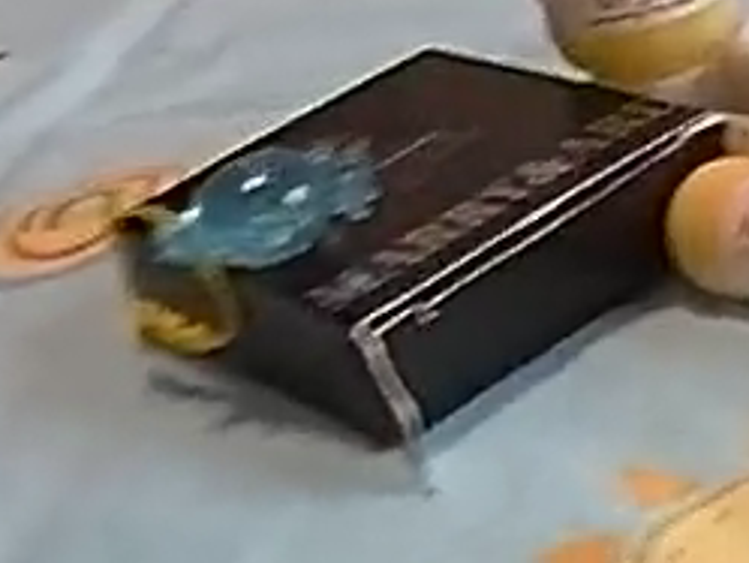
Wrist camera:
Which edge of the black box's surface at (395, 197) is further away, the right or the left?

Left.

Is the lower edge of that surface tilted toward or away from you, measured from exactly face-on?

Toward.

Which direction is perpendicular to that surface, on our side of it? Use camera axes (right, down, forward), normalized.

x=-0.23, y=-0.86, z=-0.45

